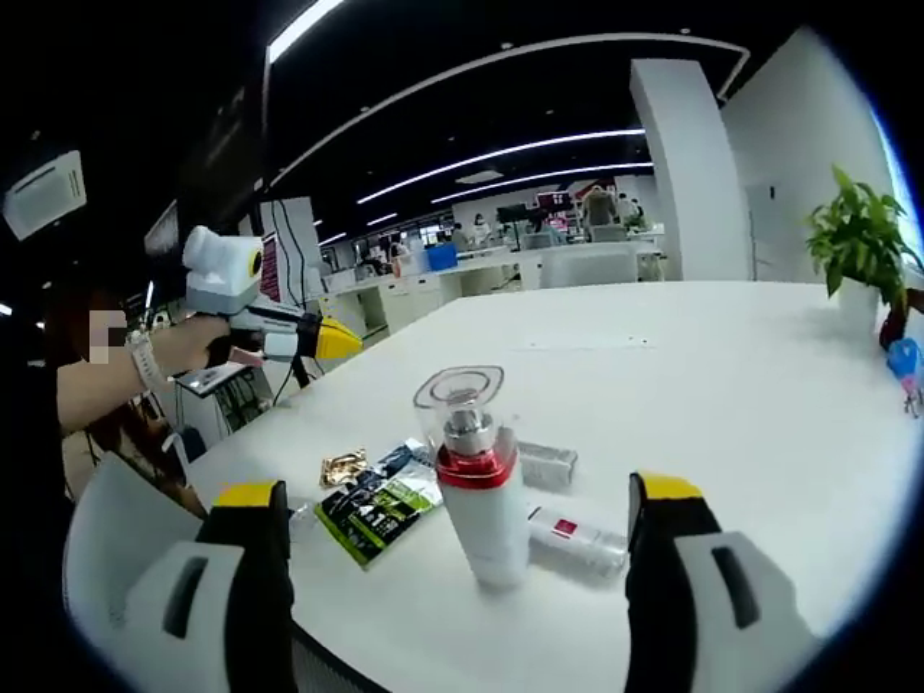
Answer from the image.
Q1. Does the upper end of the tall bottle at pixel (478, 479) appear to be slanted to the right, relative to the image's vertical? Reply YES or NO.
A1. NO

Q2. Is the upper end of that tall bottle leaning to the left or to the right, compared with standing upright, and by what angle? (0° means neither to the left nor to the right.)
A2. left by 1 degree

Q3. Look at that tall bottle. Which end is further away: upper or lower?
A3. lower

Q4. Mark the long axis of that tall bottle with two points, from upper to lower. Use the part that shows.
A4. (448, 369) and (509, 586)

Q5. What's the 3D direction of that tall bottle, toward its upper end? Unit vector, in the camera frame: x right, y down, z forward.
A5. x=-0.24, y=-0.95, z=-0.19

